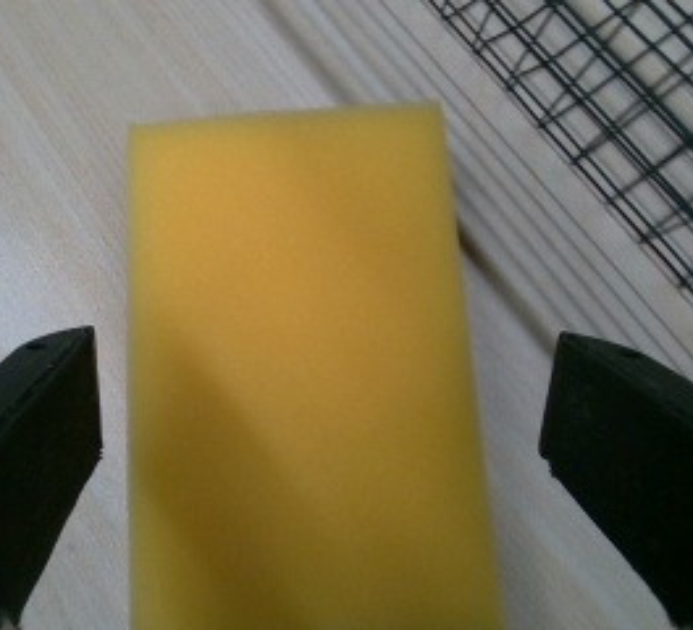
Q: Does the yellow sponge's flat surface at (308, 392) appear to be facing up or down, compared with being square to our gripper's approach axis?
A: up
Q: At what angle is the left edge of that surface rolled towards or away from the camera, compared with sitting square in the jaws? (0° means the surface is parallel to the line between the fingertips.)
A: 3° away from the camera
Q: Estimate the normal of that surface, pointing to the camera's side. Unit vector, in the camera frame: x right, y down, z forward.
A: x=0.09, y=-0.17, z=-0.98
